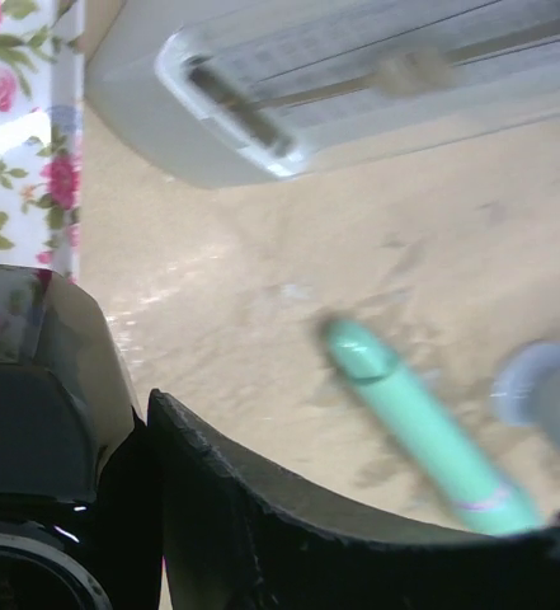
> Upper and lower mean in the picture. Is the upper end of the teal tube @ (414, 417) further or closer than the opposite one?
closer
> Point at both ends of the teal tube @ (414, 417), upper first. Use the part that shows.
(332, 321) and (517, 535)
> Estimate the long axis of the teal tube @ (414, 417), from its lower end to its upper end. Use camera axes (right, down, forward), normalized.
(-0.53, -0.65, -0.55)
